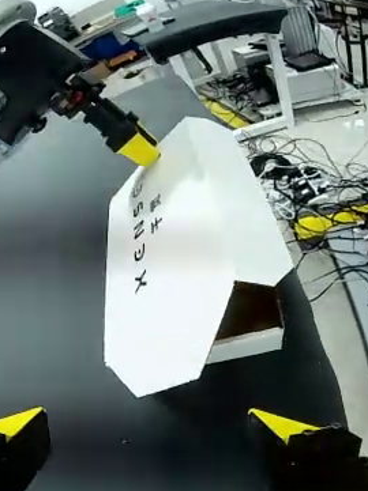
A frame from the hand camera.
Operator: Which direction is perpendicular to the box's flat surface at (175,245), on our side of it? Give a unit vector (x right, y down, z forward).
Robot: (-0.77, -0.33, -0.55)
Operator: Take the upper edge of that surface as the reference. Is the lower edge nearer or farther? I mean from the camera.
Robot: nearer
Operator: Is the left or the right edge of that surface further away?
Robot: left
